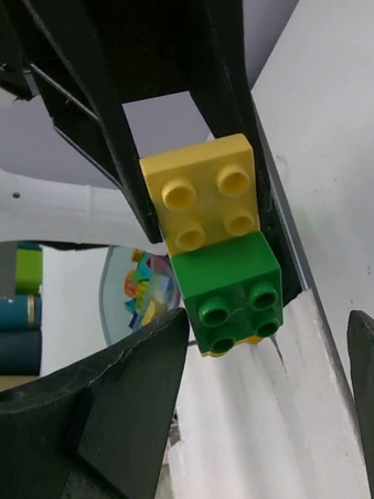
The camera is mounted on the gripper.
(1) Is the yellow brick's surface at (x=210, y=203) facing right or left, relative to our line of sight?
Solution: Right
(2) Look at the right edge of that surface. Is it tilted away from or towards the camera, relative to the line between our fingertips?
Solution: Away from the camera
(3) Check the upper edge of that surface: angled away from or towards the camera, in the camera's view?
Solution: Towards the camera
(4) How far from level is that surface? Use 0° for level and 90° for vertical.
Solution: 88°
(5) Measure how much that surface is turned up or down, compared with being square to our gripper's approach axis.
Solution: Up by 9°
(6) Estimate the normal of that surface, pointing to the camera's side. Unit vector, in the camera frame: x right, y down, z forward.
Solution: x=0.20, y=0.59, z=-0.78
